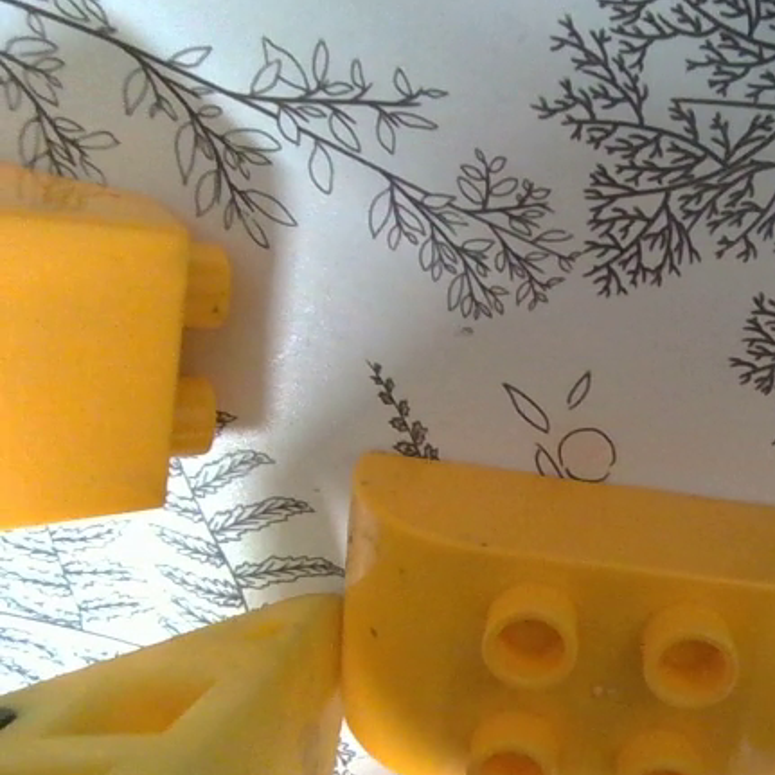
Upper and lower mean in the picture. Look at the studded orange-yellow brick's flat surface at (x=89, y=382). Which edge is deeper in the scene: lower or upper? The lower edge.
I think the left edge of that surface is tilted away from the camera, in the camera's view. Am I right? No.
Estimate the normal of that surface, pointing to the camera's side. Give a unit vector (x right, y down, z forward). [0.46, 0.39, -0.80]
